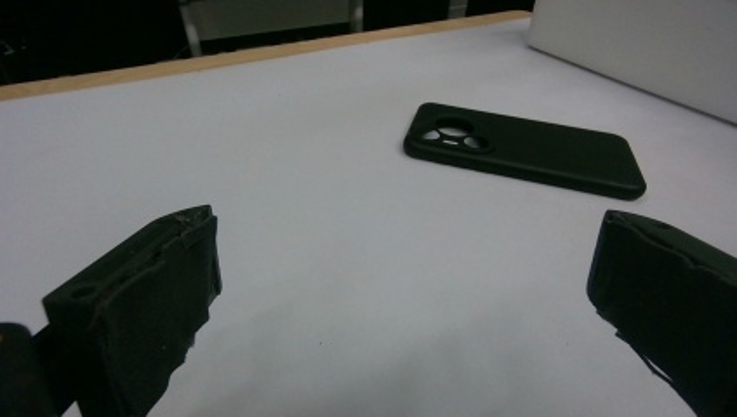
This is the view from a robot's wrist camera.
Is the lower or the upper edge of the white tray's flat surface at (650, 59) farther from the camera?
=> lower
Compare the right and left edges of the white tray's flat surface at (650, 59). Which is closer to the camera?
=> right
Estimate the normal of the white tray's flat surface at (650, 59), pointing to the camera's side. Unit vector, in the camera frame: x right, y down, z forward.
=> x=-0.83, y=0.40, z=-0.39
